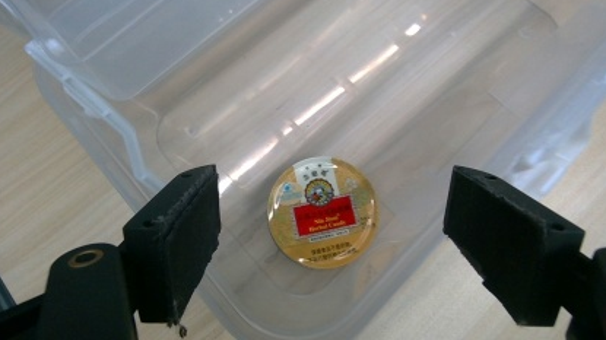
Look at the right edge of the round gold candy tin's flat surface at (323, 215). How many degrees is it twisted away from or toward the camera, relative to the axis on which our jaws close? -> Away by 1°.
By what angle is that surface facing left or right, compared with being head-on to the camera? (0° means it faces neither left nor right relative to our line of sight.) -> Right by 4°.
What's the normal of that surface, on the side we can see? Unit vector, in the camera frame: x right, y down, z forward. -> (0.00, -0.20, -0.98)
